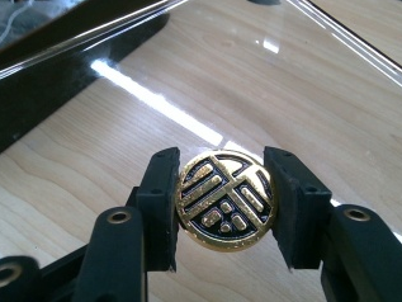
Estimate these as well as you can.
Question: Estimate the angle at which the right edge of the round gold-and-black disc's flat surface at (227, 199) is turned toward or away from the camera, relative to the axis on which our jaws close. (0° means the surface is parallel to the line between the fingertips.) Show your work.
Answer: Normal (right, down, forward): (-0.01, -0.34, -0.94)
Line between the fingertips: (1.00, 0.01, 0.02)
Result: Toward by 1 deg.

